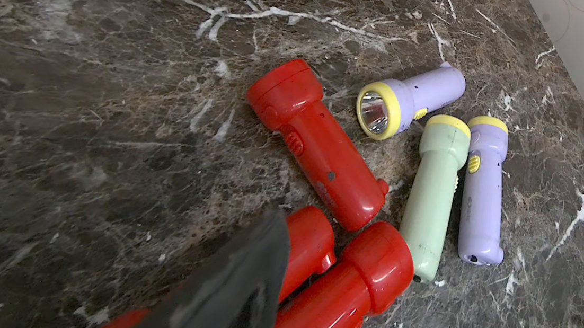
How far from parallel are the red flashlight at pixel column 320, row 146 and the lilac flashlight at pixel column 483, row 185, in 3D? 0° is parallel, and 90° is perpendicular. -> 59°
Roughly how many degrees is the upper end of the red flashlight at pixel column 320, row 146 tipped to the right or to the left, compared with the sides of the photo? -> to the left by 33°
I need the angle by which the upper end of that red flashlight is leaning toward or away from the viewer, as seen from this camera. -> toward the viewer by 1°
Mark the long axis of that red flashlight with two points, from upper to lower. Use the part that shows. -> column 271, row 71 and column 370, row 221
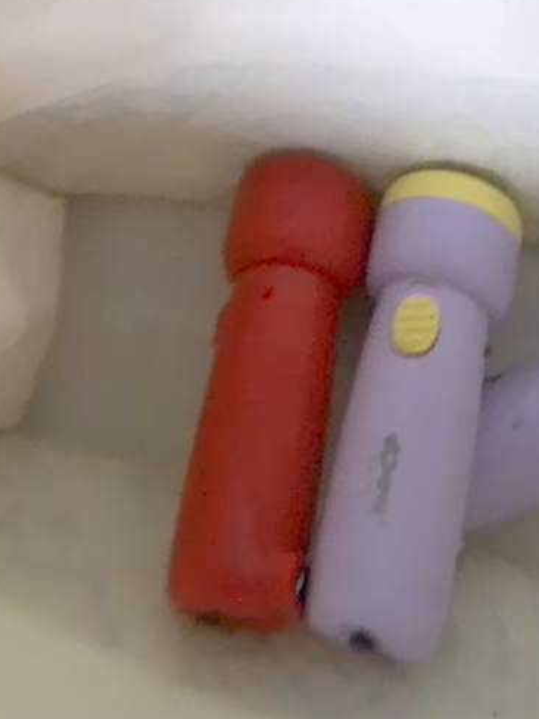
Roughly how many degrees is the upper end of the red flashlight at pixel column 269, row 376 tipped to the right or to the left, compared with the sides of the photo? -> to the right by 9°
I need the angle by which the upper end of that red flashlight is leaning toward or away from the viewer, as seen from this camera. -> away from the viewer by 17°
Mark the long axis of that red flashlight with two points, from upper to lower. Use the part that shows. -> column 304, row 153 and column 230, row 626
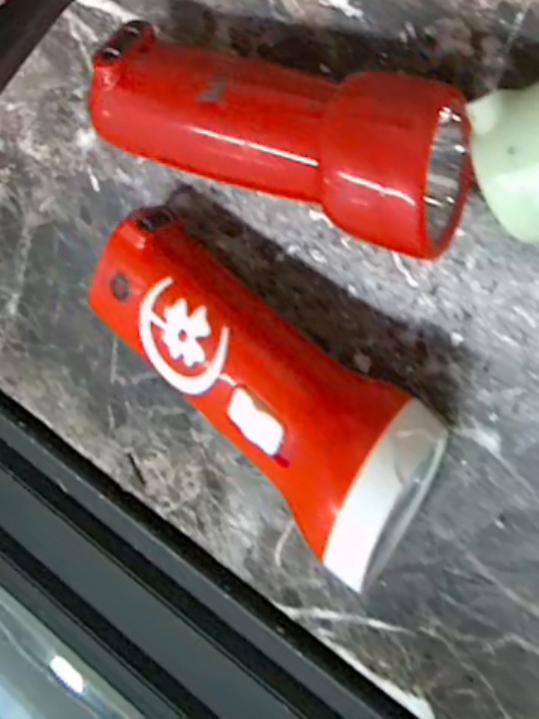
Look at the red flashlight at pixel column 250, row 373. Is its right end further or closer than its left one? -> closer
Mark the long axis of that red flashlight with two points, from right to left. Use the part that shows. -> column 408, row 526 and column 111, row 238
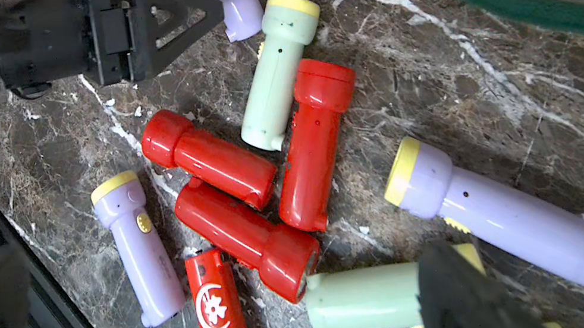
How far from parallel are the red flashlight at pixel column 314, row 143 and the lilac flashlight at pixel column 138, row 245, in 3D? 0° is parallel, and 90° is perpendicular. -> 46°
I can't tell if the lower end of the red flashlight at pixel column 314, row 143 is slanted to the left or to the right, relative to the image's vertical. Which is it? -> to the left
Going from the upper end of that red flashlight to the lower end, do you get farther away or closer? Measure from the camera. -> farther away
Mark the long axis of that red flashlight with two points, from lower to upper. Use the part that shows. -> column 298, row 229 and column 330, row 63
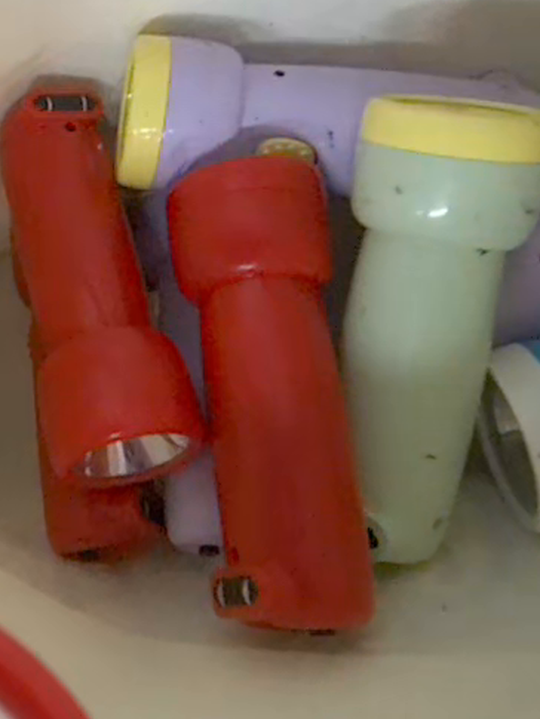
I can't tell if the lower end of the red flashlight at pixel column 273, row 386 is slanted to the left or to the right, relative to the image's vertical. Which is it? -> to the right
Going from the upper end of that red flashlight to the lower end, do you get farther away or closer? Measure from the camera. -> closer
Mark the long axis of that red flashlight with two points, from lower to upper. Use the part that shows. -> column 308, row 630 and column 240, row 157
